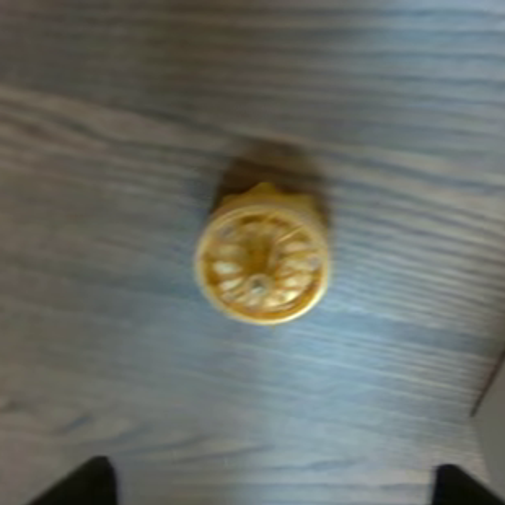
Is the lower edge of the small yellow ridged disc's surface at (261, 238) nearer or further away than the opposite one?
further away
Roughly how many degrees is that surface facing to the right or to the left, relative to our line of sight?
left by 7 deg
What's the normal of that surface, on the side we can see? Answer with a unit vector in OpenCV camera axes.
(-0.13, 0.41, -0.90)
